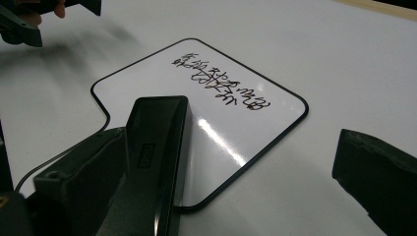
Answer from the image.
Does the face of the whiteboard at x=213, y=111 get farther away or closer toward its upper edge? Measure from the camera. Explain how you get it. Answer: Normal (right, down, forward): (-0.08, -0.65, -0.76)
Result: Farther away.
